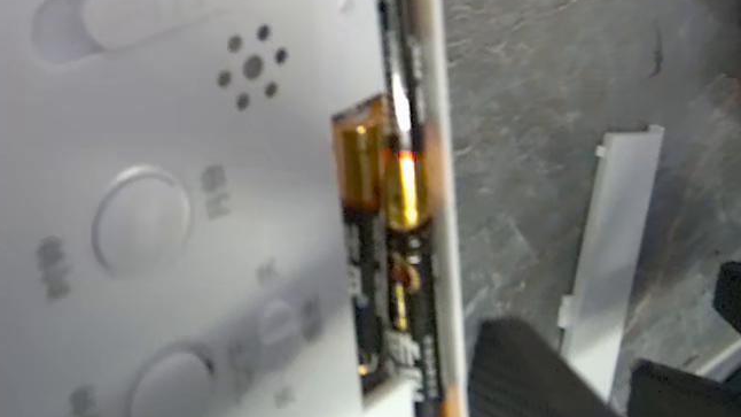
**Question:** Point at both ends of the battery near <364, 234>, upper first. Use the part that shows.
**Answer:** <356, 98> and <372, 386>

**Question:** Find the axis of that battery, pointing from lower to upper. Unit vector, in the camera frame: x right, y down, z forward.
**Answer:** (-0.01, -0.81, -0.59)

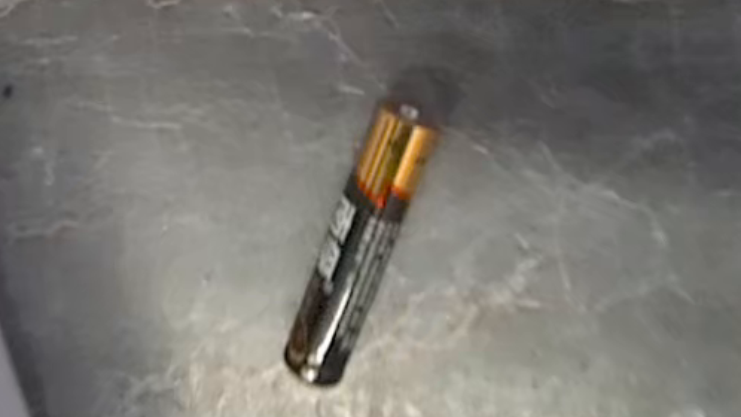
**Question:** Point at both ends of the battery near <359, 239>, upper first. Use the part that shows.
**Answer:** <411, 103> and <305, 381>

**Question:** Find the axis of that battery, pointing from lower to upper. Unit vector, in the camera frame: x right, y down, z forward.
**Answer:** (0.37, -0.88, -0.29)

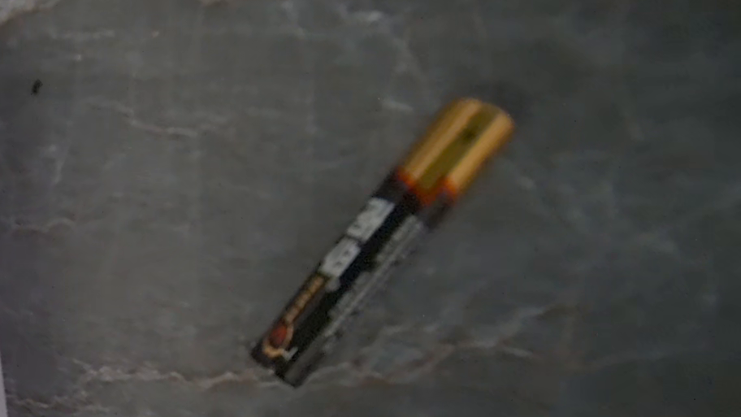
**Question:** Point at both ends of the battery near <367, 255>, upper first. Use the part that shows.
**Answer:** <491, 104> and <271, 371>

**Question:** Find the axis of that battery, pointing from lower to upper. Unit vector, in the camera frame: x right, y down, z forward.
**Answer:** (0.56, -0.79, 0.26)

